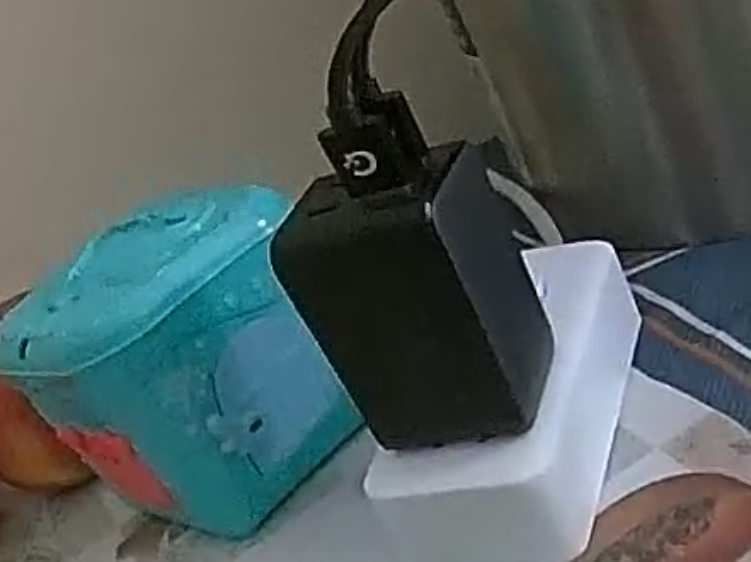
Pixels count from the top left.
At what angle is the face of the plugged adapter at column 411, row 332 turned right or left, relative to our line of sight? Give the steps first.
Normal (right, down, forward): (-0.20, 0.54, -0.82)
Result: 13 degrees left
